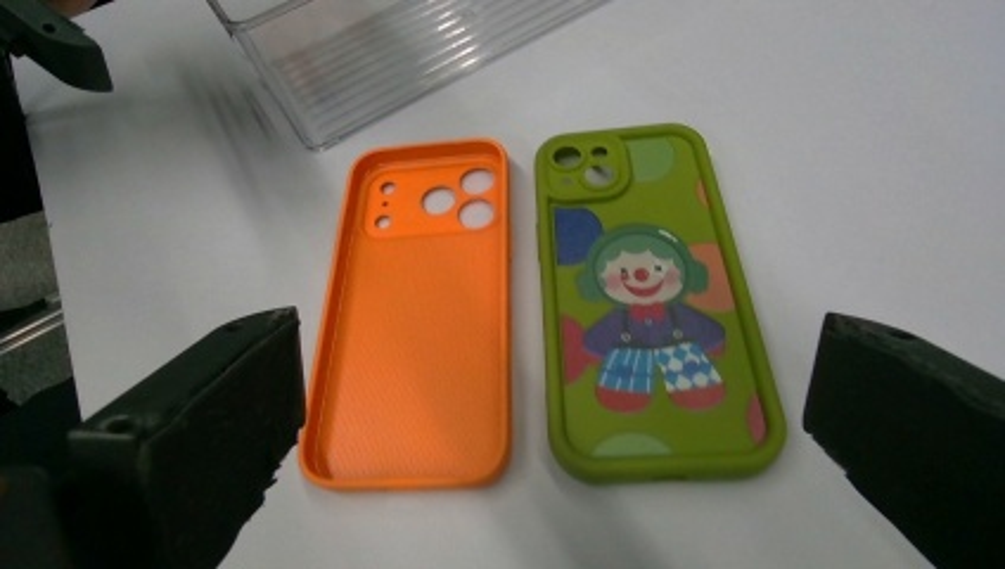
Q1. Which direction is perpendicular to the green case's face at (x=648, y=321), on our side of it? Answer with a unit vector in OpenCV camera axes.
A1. (-0.14, -0.50, -0.85)

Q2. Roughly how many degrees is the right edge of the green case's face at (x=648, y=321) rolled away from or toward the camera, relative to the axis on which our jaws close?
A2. toward the camera by 9 degrees

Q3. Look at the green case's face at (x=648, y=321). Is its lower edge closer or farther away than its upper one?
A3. closer

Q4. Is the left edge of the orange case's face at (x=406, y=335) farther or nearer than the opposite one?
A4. farther

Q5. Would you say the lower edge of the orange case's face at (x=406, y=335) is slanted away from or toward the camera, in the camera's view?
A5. toward the camera

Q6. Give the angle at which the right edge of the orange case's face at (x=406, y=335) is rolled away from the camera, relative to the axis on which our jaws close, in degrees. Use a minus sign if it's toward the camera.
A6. -9

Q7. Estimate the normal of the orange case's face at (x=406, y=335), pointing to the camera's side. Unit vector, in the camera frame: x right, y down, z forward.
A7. (-0.16, -0.50, -0.85)

